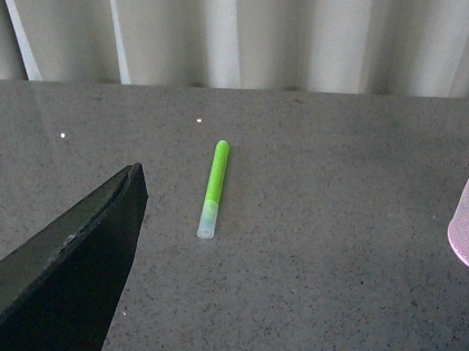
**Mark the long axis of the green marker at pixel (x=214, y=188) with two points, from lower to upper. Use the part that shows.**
(x=204, y=238) and (x=223, y=140)

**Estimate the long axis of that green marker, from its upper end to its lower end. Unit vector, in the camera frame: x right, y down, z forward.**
[-0.10, 0.70, -0.71]

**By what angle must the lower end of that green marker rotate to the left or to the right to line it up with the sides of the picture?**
Turn it right by 11 deg

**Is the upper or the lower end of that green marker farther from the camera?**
Upper

